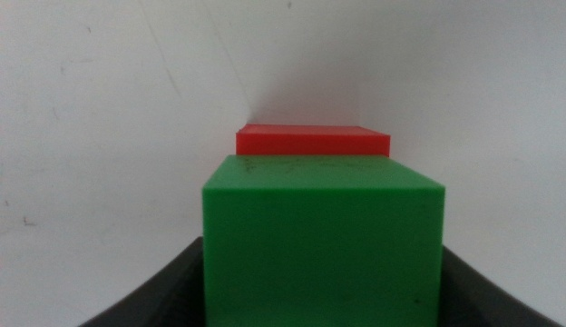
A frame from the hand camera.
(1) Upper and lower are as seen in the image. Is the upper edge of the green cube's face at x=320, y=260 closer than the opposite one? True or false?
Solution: true
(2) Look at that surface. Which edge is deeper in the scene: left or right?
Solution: right
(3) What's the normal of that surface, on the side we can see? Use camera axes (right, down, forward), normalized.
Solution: [0.08, 0.13, -0.99]
